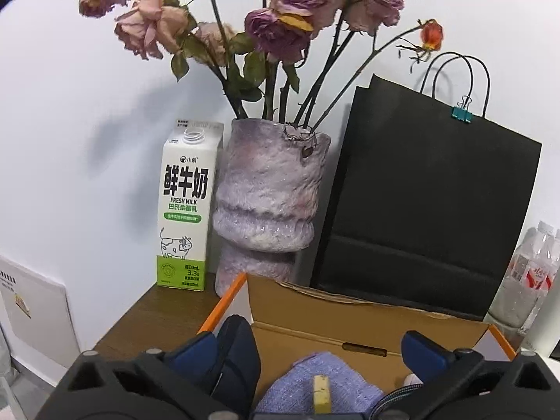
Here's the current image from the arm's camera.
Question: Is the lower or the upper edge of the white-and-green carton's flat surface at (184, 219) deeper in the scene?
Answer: lower

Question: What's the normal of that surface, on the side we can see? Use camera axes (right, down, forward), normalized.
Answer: (0.07, 0.22, -0.97)

